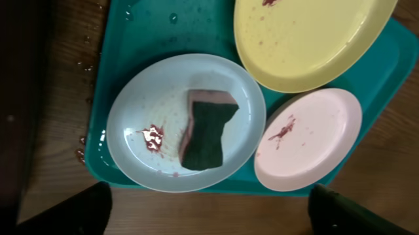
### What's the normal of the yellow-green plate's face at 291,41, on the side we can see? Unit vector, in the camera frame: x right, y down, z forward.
[0.24, 0.55, -0.80]

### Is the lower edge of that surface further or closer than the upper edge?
further

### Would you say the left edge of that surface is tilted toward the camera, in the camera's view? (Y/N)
Y

